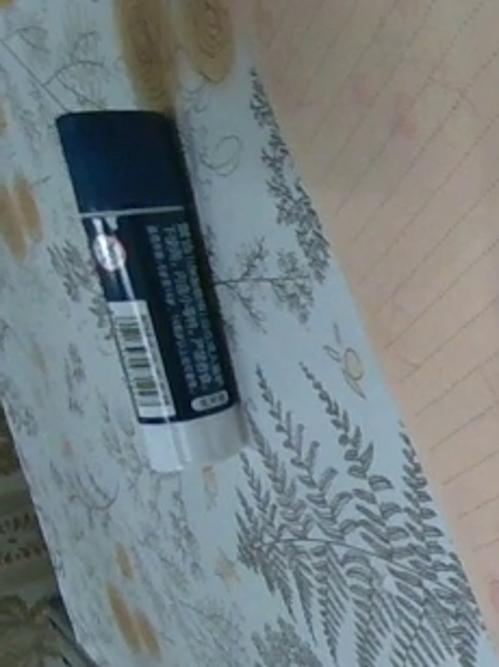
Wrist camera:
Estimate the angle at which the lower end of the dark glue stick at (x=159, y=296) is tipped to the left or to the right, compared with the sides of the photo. 14 degrees right.
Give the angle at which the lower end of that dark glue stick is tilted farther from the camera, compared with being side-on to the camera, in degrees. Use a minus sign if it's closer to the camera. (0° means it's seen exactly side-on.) 6
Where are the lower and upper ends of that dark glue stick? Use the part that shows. (x=203, y=465) and (x=112, y=111)
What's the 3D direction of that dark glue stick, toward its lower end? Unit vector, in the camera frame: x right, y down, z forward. [0.18, 0.97, 0.14]
